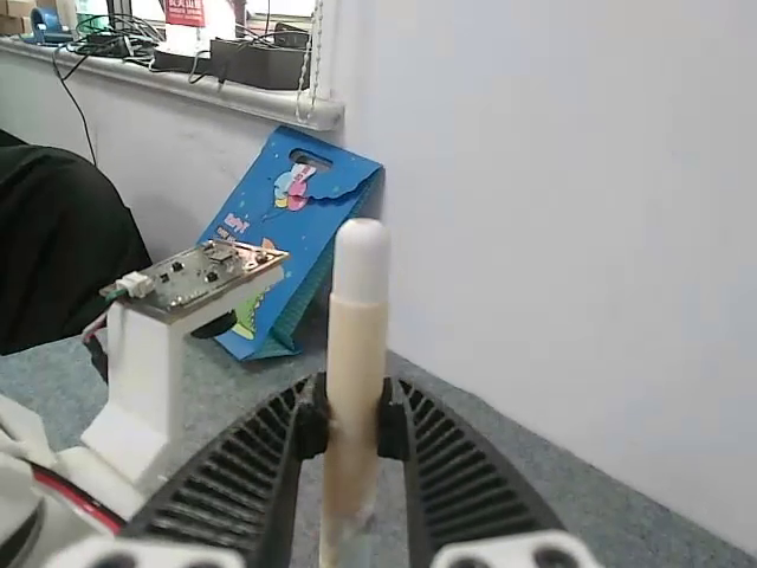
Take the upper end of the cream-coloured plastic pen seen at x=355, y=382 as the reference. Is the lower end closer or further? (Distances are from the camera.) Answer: further
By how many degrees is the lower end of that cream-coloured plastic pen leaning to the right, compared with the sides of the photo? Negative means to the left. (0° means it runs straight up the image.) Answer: -2
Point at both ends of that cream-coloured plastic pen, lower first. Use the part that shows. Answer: x=349, y=567 and x=360, y=219
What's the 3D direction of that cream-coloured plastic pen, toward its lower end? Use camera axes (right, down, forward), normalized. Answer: x=-0.04, y=0.96, z=0.27
